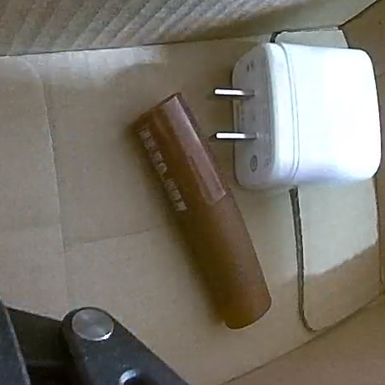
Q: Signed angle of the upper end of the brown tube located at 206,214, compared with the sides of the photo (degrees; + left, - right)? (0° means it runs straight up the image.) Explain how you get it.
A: Ends: upper 157,104; lower 244,328
Result: 21
